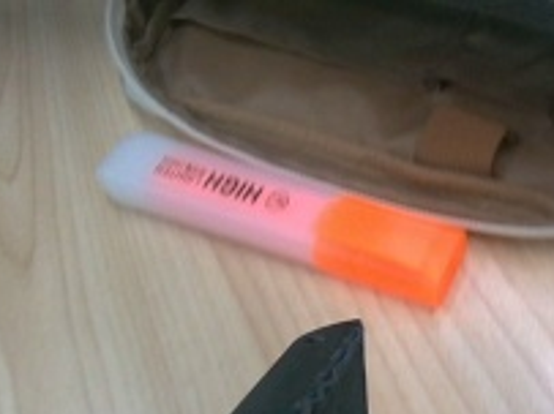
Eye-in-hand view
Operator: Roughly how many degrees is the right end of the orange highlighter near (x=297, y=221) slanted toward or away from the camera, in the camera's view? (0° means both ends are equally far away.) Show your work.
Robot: Ends: right (x=458, y=274); left (x=102, y=158)
Axis, left to right (right, down, forward): [0.81, 0.25, -0.52]
Result: toward by 32°
